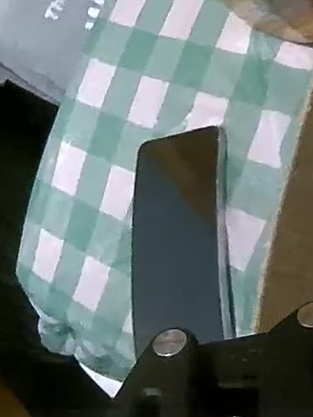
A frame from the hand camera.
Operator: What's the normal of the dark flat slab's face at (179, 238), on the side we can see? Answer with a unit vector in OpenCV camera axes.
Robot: [-0.64, -0.27, -0.72]
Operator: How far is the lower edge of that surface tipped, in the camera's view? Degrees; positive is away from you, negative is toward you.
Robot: -16
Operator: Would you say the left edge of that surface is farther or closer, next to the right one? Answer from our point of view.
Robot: Farther
